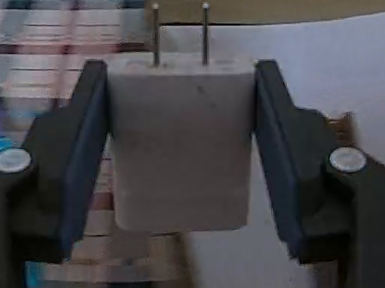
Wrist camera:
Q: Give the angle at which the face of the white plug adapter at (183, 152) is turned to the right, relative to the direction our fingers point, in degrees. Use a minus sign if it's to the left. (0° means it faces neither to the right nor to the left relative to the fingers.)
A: -3
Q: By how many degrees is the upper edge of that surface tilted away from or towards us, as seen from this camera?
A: 28° towards
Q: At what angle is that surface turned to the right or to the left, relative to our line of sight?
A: 2° left
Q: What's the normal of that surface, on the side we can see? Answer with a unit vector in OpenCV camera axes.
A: (-0.02, 0.45, -0.89)
